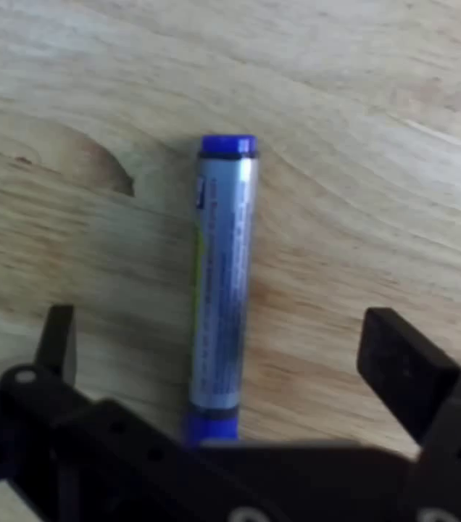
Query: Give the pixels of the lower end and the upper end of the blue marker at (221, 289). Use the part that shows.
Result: (214, 447) and (228, 134)
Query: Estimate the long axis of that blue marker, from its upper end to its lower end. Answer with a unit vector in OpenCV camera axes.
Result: [-0.04, 0.97, 0.23]
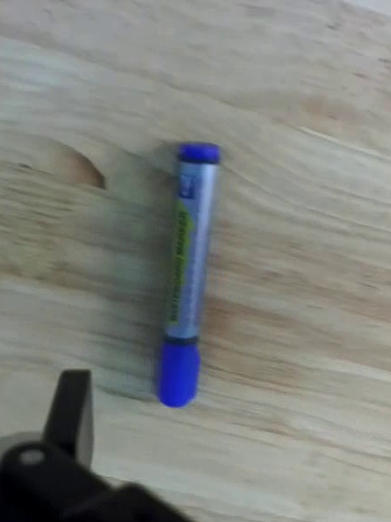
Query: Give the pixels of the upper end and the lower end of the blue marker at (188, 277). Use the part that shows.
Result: (203, 143) and (173, 406)
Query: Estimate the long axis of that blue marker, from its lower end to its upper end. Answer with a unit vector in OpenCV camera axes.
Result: [0.11, -0.95, -0.30]
